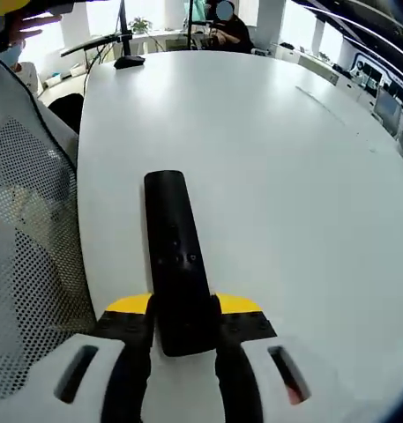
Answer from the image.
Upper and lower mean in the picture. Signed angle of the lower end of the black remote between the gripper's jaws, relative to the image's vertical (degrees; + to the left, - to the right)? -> -10
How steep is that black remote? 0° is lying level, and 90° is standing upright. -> 4 deg
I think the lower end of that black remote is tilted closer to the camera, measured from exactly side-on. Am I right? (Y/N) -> Y
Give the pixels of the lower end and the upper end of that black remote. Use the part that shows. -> (x=194, y=353) and (x=163, y=170)
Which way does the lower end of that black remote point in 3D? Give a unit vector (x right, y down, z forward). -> (0.21, 0.88, -0.42)
